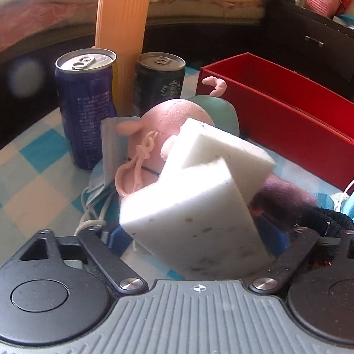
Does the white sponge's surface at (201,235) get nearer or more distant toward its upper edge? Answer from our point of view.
Nearer.
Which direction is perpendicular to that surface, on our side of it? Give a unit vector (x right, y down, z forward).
x=-0.01, y=0.50, z=-0.87
